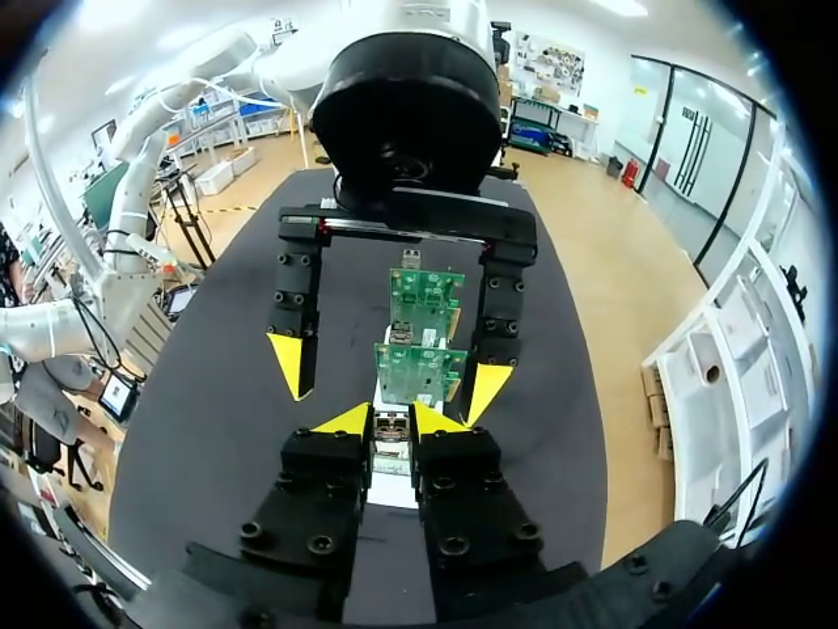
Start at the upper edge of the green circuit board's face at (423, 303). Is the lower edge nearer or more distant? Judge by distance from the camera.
more distant
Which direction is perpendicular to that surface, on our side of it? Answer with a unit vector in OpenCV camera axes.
x=-0.08, y=0.76, z=-0.65
